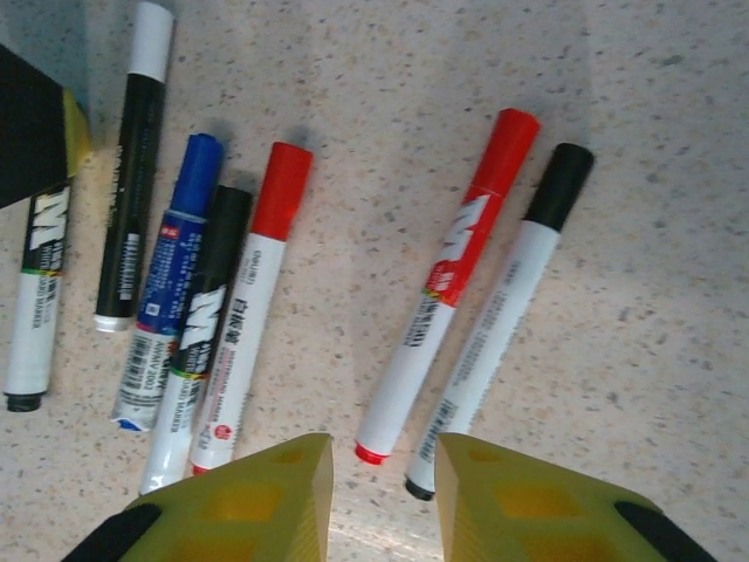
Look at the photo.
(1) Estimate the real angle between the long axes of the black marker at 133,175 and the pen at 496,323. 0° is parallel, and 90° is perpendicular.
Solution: 17 degrees
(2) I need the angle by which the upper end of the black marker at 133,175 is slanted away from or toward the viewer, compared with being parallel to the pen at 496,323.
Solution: Away from the viewer by 11 degrees
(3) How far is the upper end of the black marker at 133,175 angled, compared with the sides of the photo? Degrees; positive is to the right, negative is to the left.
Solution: 8
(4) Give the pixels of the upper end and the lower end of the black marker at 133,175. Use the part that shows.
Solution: 157,4 and 112,332
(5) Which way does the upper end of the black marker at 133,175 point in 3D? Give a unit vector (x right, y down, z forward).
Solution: x=0.15, y=-0.99, z=-0.02
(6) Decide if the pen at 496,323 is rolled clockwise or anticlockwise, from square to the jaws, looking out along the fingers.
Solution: Clockwise
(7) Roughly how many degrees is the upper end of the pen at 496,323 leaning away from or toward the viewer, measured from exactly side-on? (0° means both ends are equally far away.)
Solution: Toward the viewer by 3 degrees
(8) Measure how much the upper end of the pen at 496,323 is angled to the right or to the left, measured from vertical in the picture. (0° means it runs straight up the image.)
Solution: To the right by 26 degrees
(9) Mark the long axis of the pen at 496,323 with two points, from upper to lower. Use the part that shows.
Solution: 582,147 and 411,493
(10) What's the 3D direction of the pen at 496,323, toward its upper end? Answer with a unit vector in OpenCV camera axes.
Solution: x=0.42, y=-0.90, z=-0.07
